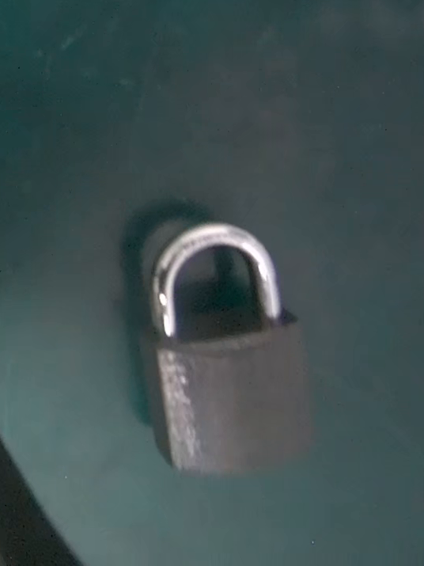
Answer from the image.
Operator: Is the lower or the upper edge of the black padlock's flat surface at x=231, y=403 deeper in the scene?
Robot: lower
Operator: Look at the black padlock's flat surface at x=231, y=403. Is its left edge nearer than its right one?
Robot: yes
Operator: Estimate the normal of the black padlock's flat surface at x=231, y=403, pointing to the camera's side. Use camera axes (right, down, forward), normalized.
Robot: x=0.46, y=0.38, z=-0.80
